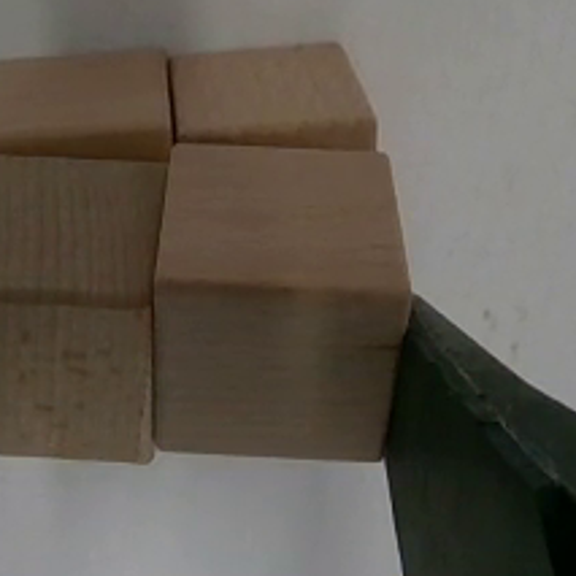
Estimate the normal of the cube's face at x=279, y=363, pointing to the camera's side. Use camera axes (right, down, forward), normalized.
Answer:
[0.06, 0.61, -0.79]
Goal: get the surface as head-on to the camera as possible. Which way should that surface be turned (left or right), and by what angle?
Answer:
Turn it 4° left.
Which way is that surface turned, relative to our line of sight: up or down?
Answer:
Down.
